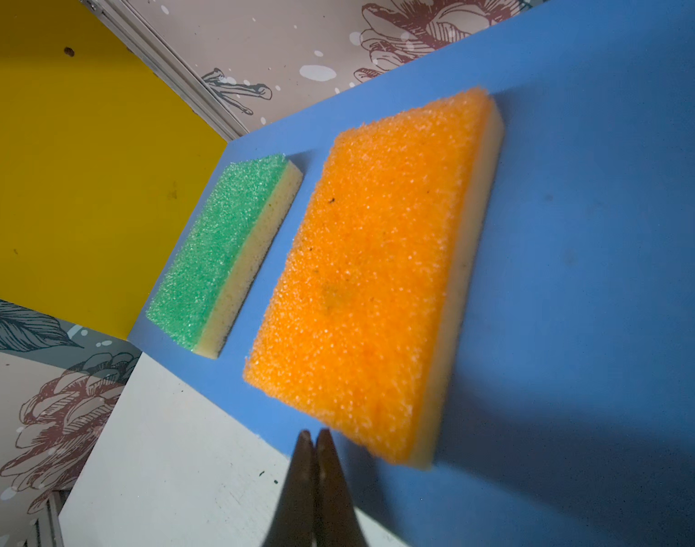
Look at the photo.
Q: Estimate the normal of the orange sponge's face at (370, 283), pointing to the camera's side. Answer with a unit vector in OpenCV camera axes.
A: (-0.54, -0.39, -0.74)
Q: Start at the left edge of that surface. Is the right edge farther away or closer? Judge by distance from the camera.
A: Closer
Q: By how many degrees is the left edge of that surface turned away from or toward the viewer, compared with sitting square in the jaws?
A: 39° away
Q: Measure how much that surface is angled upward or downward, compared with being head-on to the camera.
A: 25° up
